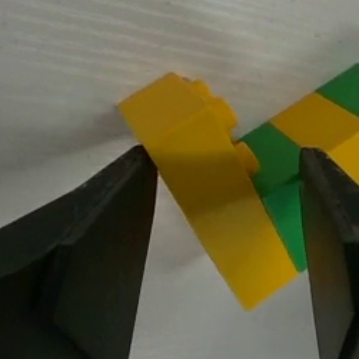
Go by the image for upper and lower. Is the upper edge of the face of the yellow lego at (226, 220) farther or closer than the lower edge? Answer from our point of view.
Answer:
closer
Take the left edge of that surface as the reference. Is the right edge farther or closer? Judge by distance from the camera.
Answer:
farther
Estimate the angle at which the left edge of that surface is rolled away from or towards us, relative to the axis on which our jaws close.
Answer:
22 deg towards us
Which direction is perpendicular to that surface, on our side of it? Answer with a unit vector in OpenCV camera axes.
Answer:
[0.26, 0.40, -0.88]
